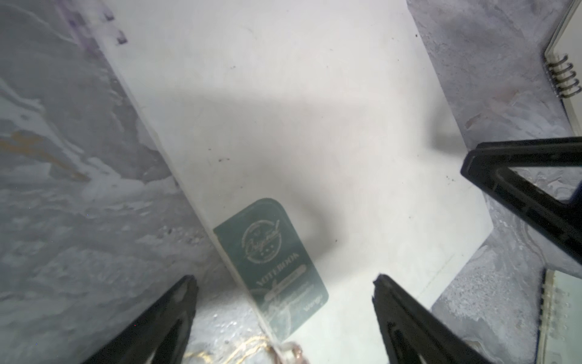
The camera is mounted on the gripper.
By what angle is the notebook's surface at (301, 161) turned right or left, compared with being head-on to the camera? Right by 24 degrees.
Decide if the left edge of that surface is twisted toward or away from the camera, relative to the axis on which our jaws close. Toward the camera.
